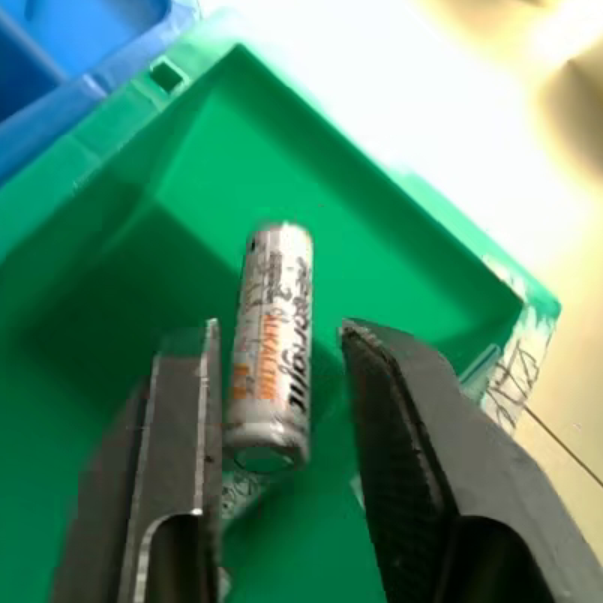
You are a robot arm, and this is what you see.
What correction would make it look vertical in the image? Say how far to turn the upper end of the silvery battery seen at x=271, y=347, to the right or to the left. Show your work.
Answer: Ends: upper x=278, y=223; lower x=263, y=474
Result: Turn it 3° left
